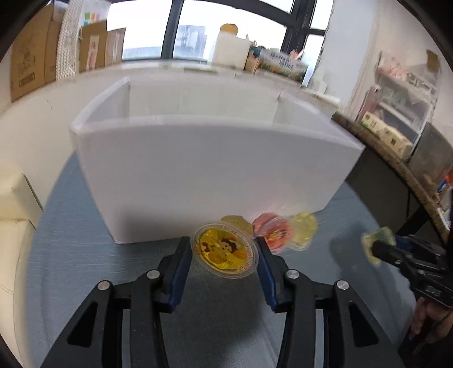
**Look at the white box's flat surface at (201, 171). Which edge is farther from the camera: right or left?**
right

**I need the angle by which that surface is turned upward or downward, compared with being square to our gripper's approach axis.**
down by 33 degrees

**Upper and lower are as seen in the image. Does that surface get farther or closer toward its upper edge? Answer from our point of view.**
closer

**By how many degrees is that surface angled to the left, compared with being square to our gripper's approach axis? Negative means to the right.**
-20

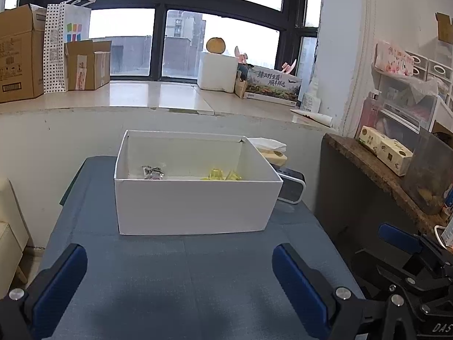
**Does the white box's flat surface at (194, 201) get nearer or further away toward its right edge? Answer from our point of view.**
further away

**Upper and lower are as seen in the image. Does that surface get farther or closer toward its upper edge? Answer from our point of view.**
closer

